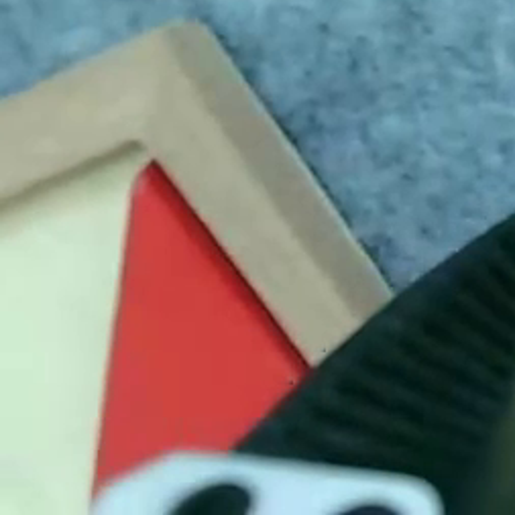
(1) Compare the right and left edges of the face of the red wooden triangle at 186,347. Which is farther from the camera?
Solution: left
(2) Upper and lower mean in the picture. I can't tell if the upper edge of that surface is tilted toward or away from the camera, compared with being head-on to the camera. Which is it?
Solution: toward
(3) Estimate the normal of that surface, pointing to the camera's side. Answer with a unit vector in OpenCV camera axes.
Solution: (-0.38, 0.56, -0.74)
